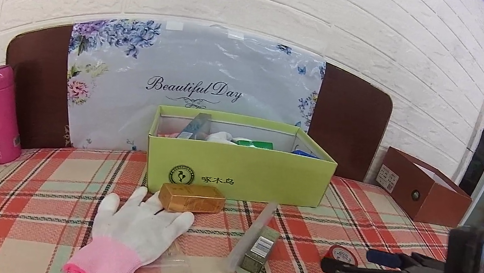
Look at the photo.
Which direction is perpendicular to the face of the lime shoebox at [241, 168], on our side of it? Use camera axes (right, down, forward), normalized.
[0.19, 0.39, -0.90]
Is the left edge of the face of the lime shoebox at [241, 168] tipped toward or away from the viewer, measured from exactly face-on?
toward
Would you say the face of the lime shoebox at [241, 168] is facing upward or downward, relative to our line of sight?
down
